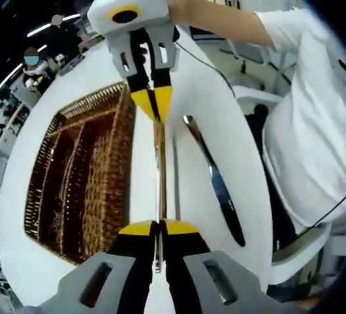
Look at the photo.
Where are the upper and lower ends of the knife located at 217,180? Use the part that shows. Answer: 186,115 and 239,248
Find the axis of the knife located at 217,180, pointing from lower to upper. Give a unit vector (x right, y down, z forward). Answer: [-0.29, -0.83, 0.47]
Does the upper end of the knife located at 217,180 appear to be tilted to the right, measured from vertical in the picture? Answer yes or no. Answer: no
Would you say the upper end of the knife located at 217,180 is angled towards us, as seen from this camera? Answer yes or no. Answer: no
